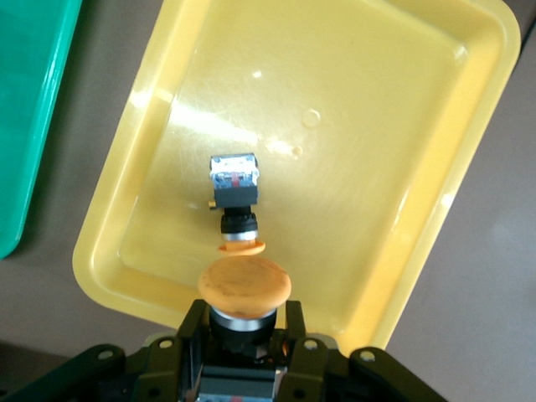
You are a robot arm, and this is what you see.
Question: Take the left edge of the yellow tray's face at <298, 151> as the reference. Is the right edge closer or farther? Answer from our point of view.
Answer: farther

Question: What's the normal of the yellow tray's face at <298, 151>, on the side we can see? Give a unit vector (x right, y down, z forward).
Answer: x=0.12, y=0.13, z=-0.99

